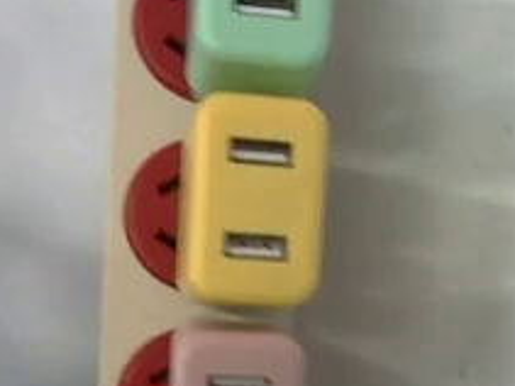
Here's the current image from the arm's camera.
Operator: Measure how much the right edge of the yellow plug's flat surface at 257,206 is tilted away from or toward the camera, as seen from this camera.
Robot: 2° away
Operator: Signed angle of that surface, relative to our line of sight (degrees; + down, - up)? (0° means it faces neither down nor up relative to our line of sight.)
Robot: -5
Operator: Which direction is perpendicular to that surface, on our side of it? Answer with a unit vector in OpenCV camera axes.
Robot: (0.03, -0.10, -0.99)
